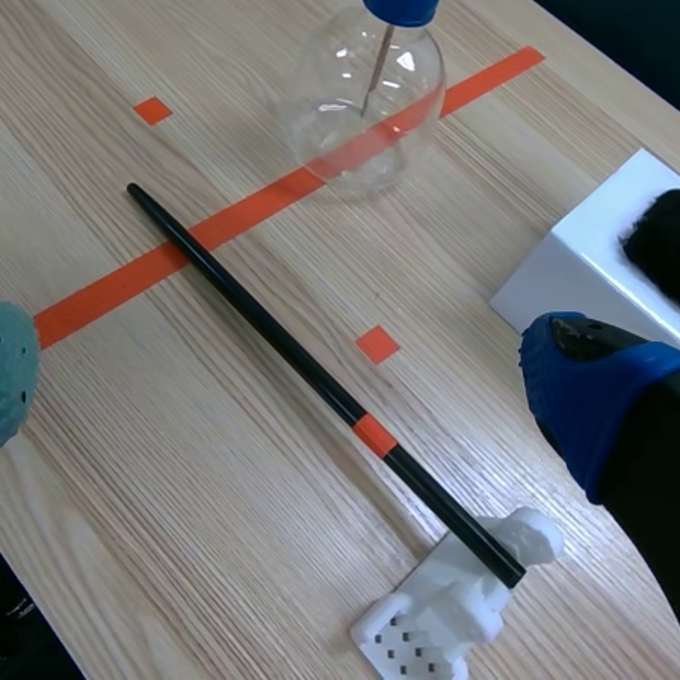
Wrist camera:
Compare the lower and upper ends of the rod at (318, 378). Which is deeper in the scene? the upper end
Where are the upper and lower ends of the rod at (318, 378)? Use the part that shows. (129, 184) and (518, 581)
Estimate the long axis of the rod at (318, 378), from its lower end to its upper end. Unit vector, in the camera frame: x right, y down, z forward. x=-0.68, y=-0.66, z=0.30
